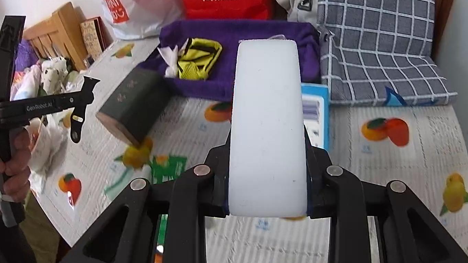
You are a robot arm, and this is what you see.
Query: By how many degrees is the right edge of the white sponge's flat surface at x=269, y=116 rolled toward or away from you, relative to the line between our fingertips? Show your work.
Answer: Normal (right, down, forward): [-0.19, -0.32, -0.93]
Line between the fingertips: [0.99, 0.02, -0.16]
Result: 3 deg toward me
